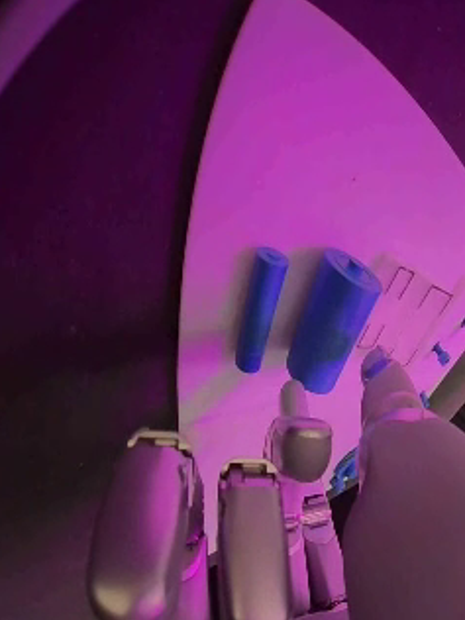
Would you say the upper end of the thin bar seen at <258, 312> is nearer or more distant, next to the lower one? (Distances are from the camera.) Nearer.
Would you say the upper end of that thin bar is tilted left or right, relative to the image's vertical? Right.
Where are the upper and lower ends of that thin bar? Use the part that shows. <274, 251> and <245, 373>
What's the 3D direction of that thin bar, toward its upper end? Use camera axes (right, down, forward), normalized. [0.16, -0.83, -0.54]
